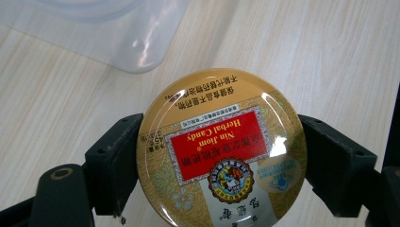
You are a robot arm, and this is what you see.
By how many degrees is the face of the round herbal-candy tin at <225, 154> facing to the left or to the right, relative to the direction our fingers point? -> right by 2°
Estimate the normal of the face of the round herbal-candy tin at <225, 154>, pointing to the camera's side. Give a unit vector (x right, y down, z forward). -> [0.04, -0.07, -1.00]
